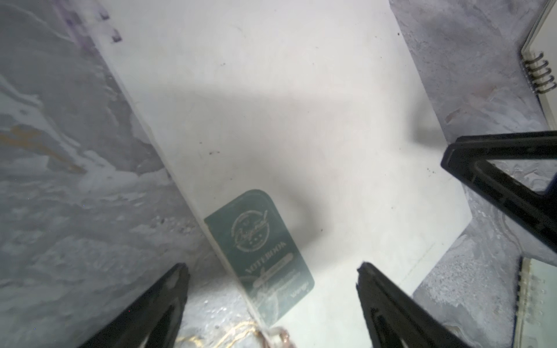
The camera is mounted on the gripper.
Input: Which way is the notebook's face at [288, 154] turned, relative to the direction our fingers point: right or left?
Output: right
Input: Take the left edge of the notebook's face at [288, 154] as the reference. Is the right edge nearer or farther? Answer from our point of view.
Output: farther
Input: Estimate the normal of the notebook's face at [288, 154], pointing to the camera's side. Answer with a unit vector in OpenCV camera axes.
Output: x=0.36, y=0.03, z=-0.93
